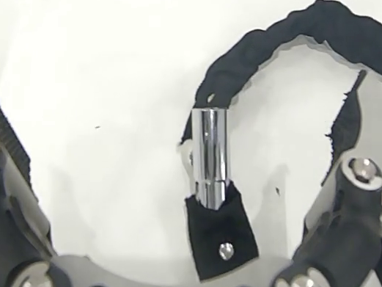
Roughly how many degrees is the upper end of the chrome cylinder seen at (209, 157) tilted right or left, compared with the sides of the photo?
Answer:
Left by 1 degree
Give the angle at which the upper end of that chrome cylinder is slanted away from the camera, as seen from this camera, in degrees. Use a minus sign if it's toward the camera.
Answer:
-6
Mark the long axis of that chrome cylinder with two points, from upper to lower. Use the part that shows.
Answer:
(209, 108) and (210, 209)
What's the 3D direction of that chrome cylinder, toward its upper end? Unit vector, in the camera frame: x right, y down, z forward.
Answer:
(0.00, -1.00, -0.07)
